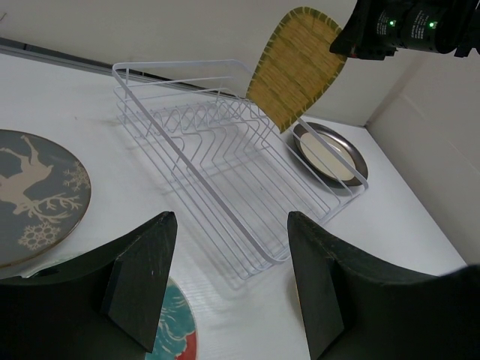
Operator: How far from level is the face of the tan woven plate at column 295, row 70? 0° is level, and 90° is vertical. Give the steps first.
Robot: Normal (right, down, forward): x=-0.64, y=0.23, z=-0.73
Up: x=0.41, y=-0.63, z=-0.66
Result: 86°.
